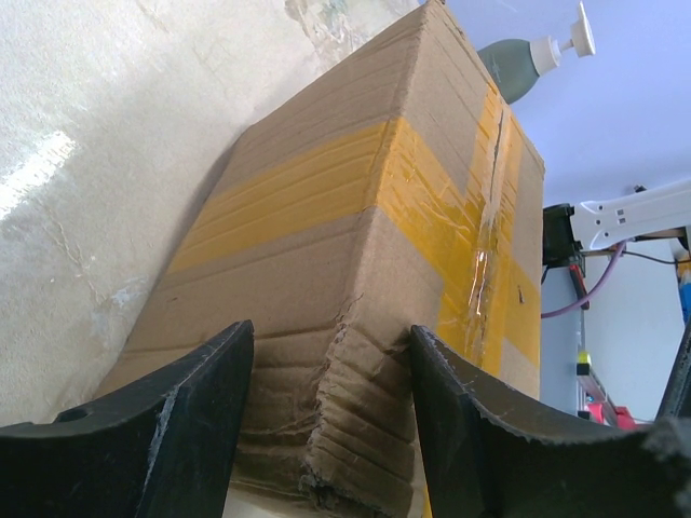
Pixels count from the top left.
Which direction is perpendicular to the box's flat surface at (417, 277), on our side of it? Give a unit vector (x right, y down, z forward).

[0.70, -0.21, -0.68]

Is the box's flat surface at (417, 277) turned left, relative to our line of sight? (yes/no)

no

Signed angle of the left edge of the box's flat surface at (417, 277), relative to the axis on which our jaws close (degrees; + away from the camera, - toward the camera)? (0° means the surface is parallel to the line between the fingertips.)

-45

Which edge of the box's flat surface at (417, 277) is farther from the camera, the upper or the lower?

upper

